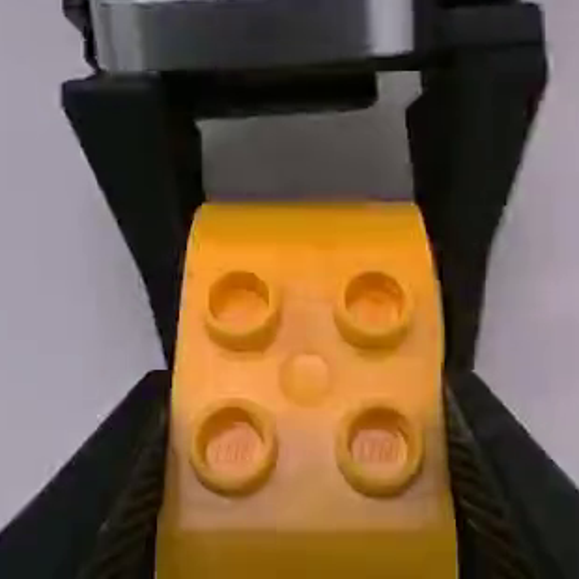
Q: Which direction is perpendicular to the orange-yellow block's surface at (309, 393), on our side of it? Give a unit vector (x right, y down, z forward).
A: (-0.01, -0.38, -0.92)
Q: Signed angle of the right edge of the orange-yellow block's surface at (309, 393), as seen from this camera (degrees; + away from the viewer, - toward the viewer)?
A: 1
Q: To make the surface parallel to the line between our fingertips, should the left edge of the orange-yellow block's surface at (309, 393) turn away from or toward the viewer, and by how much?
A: turn it 2 degrees away from the viewer
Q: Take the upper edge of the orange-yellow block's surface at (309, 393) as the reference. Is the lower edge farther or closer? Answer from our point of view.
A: closer
